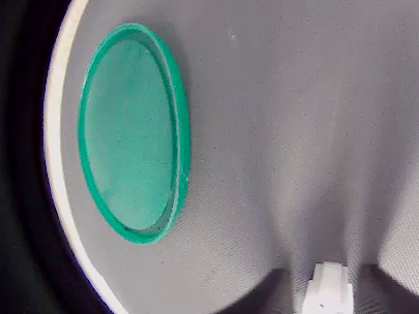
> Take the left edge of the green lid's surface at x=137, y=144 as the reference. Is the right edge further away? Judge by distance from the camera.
No.
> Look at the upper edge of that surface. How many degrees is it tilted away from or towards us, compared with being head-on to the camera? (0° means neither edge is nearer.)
8 deg towards us.
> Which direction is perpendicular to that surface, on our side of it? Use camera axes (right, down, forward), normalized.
(-0.46, 0.14, -0.88)
